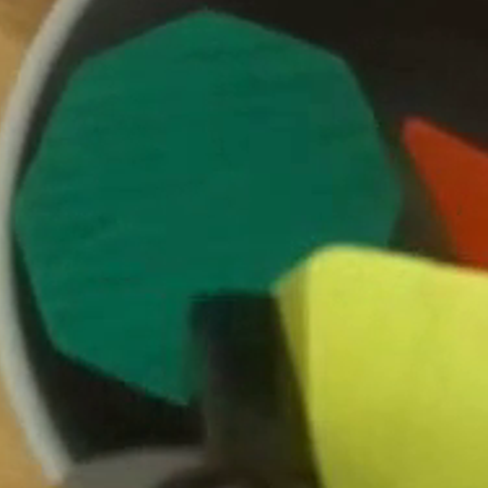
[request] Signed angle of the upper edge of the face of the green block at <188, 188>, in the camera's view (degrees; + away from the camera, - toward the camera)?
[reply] 5
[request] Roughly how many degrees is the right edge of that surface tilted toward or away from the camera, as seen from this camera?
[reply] toward by 2 degrees
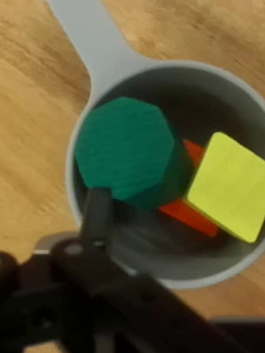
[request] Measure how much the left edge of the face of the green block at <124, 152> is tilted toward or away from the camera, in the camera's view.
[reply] away by 18 degrees
